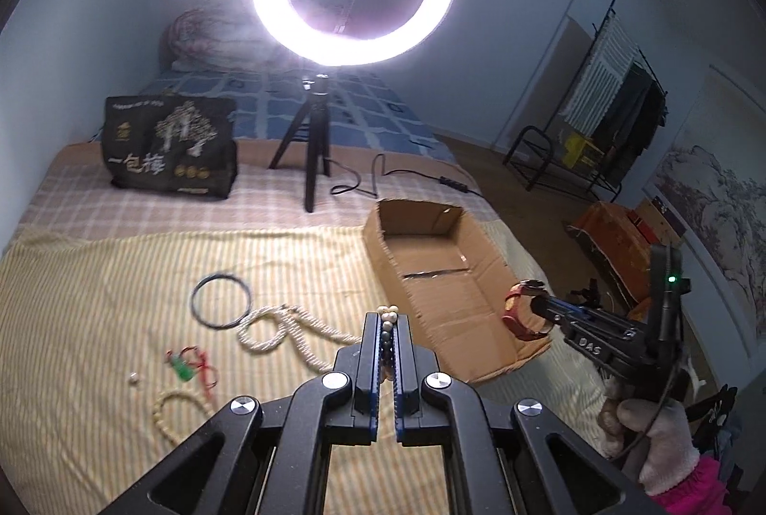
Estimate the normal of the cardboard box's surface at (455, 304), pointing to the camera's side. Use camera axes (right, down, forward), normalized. x=0.32, y=-0.66, z=-0.68
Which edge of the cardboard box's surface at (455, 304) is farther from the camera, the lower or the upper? Upper.
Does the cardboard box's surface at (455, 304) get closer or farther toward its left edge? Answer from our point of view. Closer.
